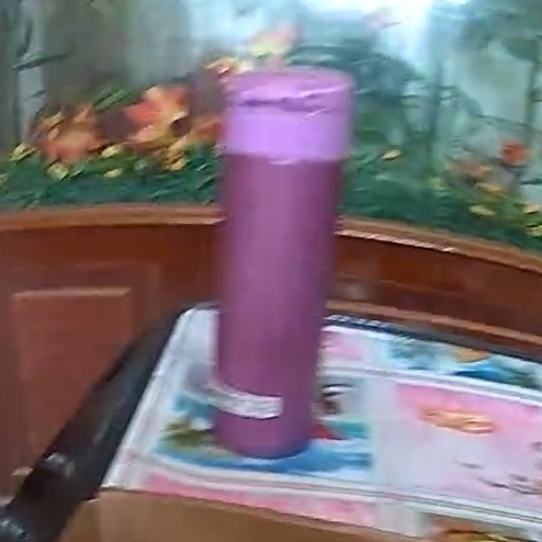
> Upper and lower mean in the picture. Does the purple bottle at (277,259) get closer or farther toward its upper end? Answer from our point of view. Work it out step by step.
Ends: upper (297,67); lower (257,456)
Axis, lower to upper (right, down, forward): [0.09, -0.96, -0.25]
Result: Closer.
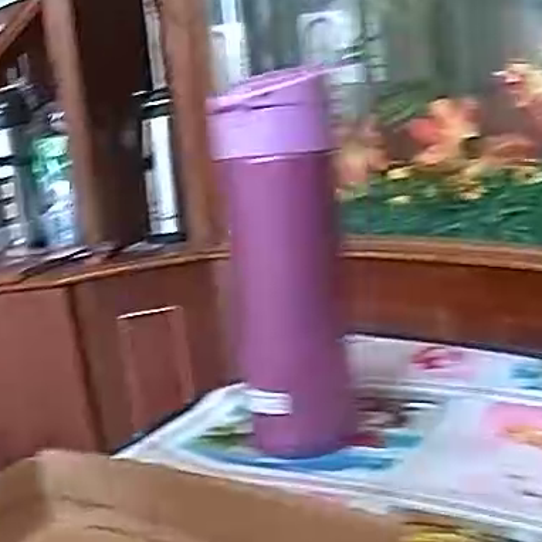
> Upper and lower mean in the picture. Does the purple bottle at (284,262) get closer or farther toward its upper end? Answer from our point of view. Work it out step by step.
Ends: upper (264,71); lower (303,456)
Axis, lower to upper (right, down, forward): [-0.10, -0.98, -0.17]
Result: Closer.
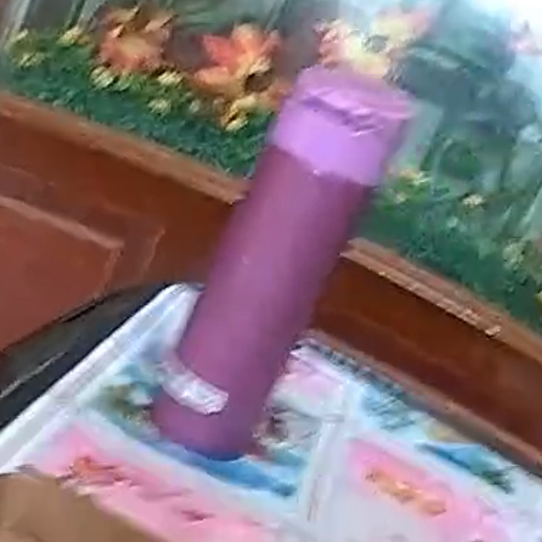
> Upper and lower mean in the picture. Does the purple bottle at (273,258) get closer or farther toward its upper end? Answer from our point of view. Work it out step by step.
Ends: upper (361,72); lower (186,448)
Axis, lower to upper (right, down, forward): [0.40, -0.88, -0.25]
Result: Closer.
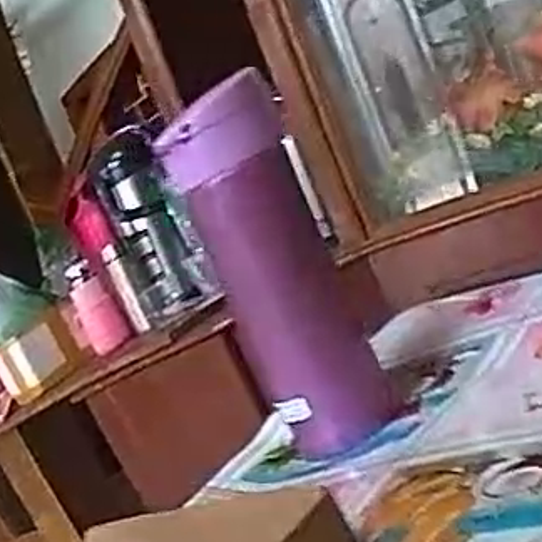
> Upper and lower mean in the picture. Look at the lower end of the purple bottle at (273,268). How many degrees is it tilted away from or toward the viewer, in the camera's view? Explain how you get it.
Ends: lower (351,448); upper (204,89)
Axis, upper to lower (right, down, forward): [0.42, 0.90, 0.10]
Result: 6 deg away.
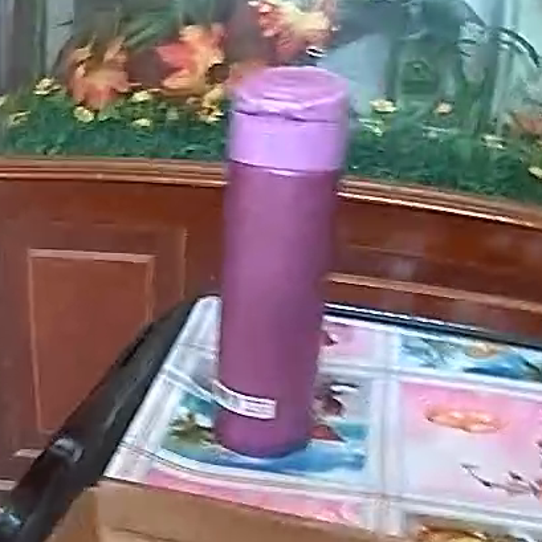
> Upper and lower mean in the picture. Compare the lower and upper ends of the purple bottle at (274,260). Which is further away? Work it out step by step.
Ends: lower (261,457); upper (288,66)
Axis, upper to lower (right, down, forward): [-0.06, 0.95, 0.31]
Result: Lower.
